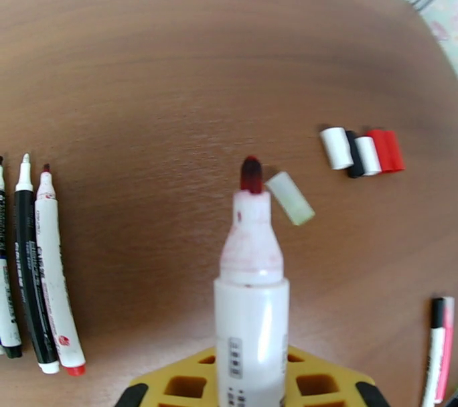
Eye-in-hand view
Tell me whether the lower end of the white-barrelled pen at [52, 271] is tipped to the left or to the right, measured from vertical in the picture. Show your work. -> Ends: lower [78, 375]; upper [46, 164]
Result: To the right
